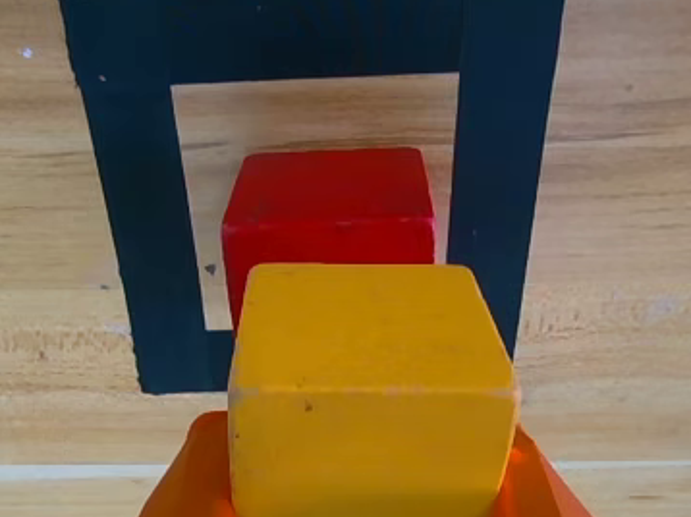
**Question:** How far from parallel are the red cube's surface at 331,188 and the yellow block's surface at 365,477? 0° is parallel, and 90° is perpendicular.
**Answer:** 87 degrees

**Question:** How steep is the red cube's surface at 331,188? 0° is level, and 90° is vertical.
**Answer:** 90 degrees

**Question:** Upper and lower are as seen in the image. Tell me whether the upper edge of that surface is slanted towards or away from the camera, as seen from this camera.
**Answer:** away

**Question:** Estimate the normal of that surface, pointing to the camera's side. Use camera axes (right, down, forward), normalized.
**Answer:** (-0.04, -0.89, -0.45)

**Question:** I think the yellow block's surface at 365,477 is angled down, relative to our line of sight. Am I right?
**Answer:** yes

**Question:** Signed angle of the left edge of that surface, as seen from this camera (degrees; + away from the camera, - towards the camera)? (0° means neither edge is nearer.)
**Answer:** -3

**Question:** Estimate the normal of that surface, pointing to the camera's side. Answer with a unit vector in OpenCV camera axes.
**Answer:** (0.02, 0.40, -0.92)

